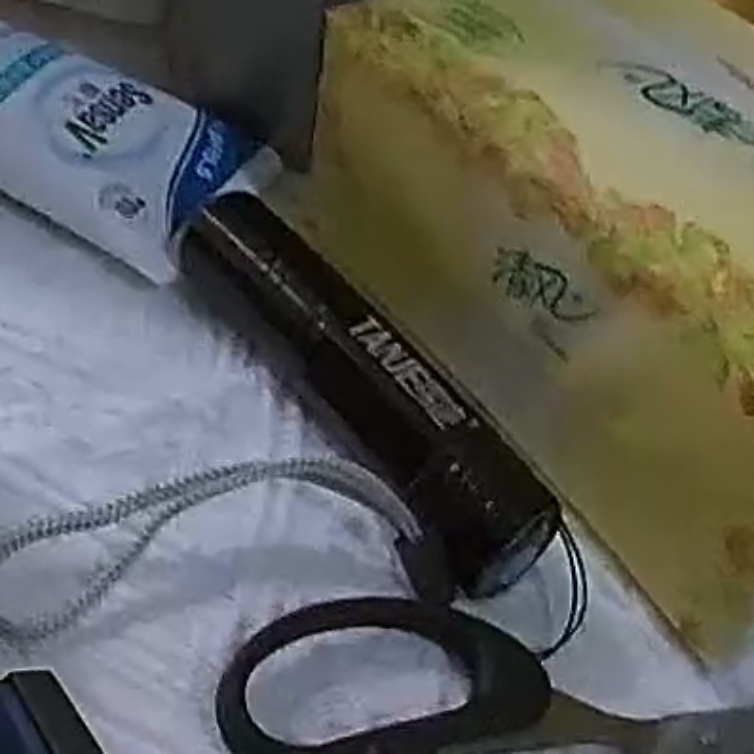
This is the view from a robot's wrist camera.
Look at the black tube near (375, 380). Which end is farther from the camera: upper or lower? upper
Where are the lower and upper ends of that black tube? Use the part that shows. (535, 558) and (203, 212)
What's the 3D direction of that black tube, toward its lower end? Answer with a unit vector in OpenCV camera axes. [0.63, 0.60, -0.49]
